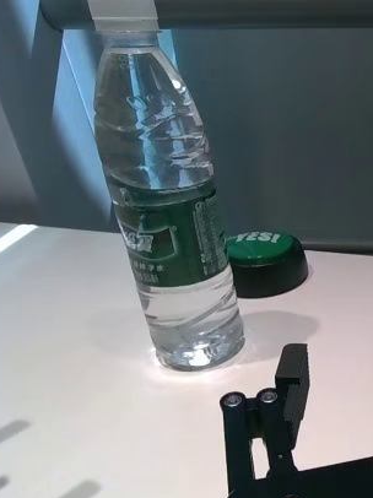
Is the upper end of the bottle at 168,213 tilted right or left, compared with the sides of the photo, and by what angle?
14 degrees left
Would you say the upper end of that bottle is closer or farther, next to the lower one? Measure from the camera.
Closer
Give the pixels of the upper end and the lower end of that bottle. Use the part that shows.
125,32 and 206,367
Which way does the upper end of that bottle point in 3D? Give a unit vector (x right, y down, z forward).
[-0.19, -0.92, -0.34]
